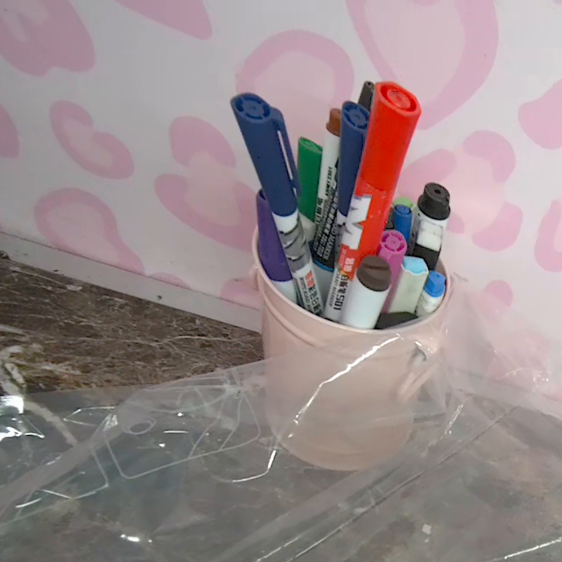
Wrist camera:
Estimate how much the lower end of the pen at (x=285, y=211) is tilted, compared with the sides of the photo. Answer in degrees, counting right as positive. 15
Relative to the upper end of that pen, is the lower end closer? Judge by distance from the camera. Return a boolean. False
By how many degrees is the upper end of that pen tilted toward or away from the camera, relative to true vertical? Toward the camera by 10°.
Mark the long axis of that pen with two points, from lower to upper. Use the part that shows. (x=313, y=312) and (x=253, y=93)
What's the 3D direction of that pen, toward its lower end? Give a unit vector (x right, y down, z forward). [0.17, 0.63, 0.76]
